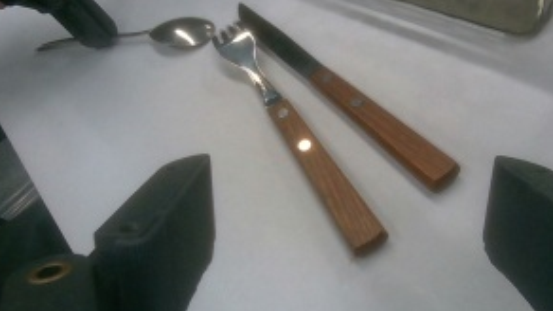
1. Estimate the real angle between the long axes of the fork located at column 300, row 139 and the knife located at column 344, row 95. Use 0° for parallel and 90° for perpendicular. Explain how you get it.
Ends: upper column 223, row 28; lower column 374, row 248
Axis, lower to upper (right, down, forward): [-0.40, -0.66, 0.63]
Other ends: right column 451, row 181; left column 235, row 9
Other axis, left to right: [0.50, 0.57, -0.65]
Result: 8°
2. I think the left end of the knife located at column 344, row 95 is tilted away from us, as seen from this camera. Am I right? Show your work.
Ends: left column 235, row 9; right column 451, row 181
Axis, right to left (right, down, forward): [-0.50, -0.57, 0.65]
Result: Yes
